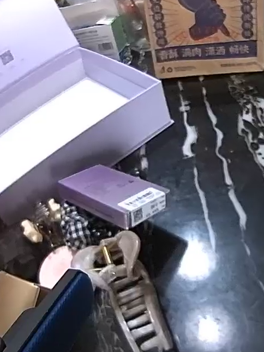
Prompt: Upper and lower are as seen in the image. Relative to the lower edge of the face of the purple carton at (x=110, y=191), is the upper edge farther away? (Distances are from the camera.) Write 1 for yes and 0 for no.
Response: 1

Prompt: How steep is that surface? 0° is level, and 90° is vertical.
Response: 25 degrees

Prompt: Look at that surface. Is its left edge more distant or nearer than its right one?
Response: More distant

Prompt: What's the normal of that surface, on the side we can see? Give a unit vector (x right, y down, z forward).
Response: (-0.07, -0.91, -0.40)

